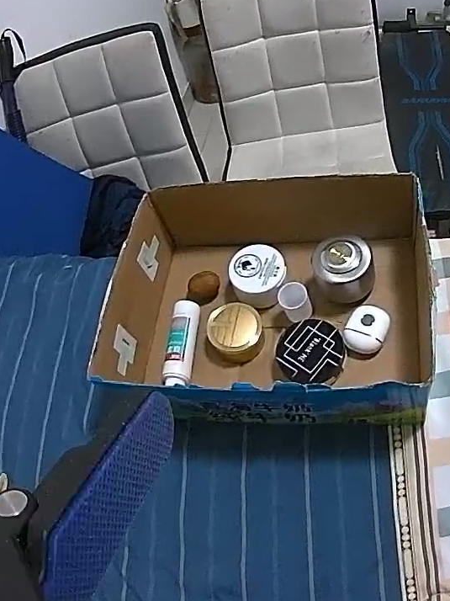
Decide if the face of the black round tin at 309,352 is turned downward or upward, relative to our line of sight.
Upward

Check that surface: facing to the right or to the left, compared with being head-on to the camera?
To the left

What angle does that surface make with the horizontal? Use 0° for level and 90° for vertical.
3 deg

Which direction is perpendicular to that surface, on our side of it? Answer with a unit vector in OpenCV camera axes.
(-0.32, -0.50, -0.81)

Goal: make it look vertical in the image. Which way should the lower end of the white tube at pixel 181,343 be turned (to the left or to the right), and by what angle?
Turn it 9 deg to the right

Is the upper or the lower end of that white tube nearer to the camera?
The lower end

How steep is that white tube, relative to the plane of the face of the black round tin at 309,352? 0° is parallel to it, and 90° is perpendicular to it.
2 deg

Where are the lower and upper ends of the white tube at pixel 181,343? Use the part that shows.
175,387 and 189,300

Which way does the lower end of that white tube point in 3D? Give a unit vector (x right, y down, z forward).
(-0.13, 0.85, -0.51)

